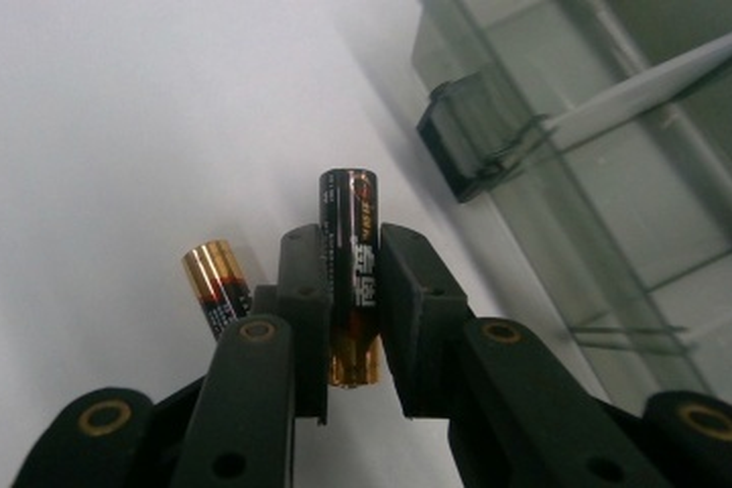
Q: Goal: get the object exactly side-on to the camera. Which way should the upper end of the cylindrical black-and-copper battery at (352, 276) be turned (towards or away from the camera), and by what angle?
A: Turn it 3° towards the camera.
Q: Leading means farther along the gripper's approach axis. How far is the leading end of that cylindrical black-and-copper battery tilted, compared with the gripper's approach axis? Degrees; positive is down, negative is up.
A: -65
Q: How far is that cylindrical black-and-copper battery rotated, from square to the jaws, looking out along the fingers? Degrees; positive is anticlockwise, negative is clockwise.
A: 2
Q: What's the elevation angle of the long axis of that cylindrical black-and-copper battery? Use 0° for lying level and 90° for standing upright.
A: 3°.
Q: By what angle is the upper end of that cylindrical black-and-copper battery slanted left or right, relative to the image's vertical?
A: 2° left.
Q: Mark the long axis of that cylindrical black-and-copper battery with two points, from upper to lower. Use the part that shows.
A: (348, 169) and (356, 387)
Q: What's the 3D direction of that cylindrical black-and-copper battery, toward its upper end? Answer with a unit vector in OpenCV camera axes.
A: [-0.04, -0.99, 0.11]
